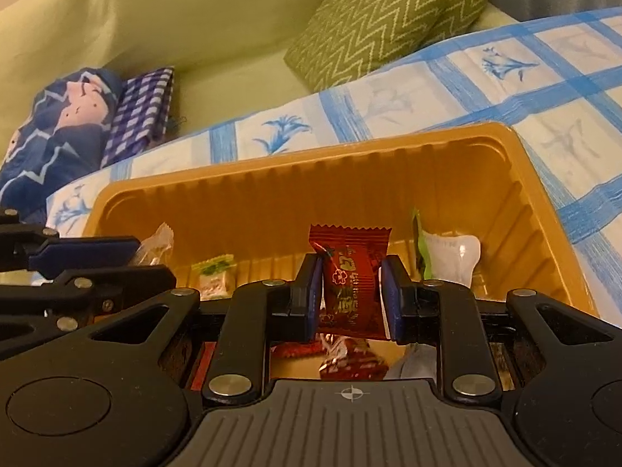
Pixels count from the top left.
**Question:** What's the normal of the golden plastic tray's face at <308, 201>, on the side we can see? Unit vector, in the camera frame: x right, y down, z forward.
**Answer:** [-0.07, 0.60, -0.79]

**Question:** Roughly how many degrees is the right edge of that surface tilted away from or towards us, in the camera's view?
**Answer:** 5 degrees towards us

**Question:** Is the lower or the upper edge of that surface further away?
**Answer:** the lower edge

